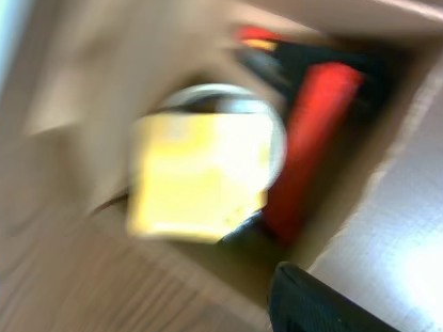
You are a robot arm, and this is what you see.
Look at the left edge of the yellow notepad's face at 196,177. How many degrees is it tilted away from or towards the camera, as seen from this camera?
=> 18° away from the camera
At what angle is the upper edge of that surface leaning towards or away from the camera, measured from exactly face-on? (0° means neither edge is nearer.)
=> 7° towards the camera
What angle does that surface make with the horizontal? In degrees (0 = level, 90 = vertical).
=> 3°
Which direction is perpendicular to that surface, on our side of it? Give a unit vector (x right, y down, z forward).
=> x=-0.24, y=0.08, z=-0.97
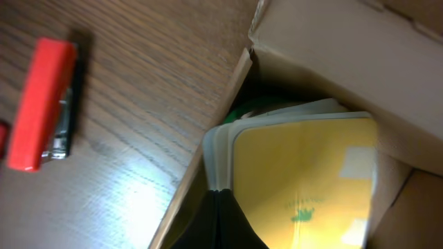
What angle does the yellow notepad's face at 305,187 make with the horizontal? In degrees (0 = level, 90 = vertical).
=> 7°
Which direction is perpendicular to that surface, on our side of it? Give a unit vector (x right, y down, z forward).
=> x=0.14, y=0.07, z=-0.99
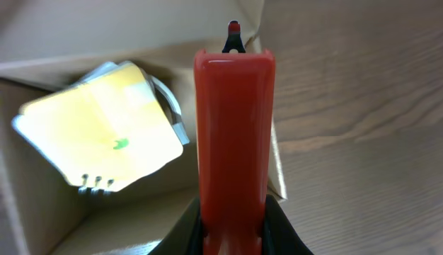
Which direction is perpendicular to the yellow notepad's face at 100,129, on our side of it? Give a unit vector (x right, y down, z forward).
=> x=0.28, y=0.01, z=-0.96
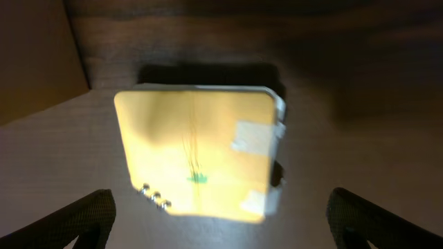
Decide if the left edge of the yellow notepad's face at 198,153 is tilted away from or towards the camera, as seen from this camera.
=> away from the camera
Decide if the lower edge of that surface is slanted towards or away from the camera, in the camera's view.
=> away from the camera
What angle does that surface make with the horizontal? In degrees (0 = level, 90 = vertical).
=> 1°
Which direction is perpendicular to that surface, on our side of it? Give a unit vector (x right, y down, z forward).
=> x=-0.10, y=0.37, z=-0.92
